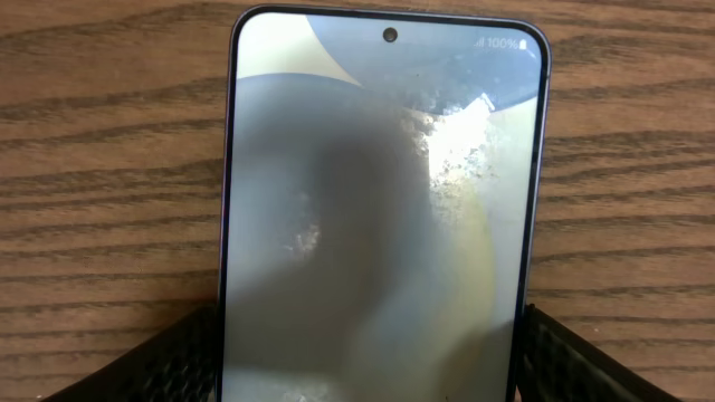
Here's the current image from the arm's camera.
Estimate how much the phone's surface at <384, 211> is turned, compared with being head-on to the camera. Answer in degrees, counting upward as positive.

-5

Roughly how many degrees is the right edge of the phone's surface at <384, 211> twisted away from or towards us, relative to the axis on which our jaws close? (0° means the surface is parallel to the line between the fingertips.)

towards by 1°

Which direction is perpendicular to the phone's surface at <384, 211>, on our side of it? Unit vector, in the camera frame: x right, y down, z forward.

[-0.02, 0.07, -1.00]

